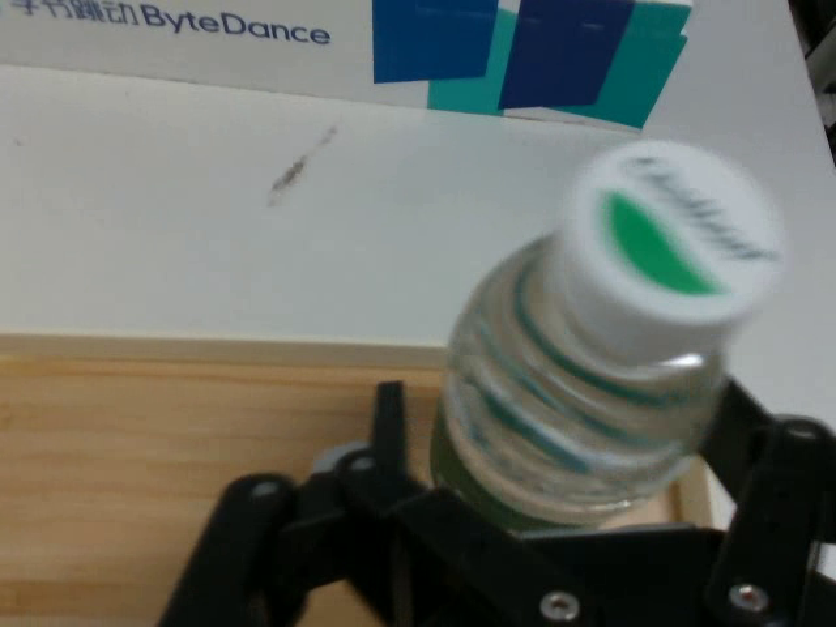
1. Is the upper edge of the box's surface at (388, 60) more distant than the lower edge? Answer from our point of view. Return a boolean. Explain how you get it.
Normal (right, down, forward): [-0.09, 0.91, -0.40]
Result: False
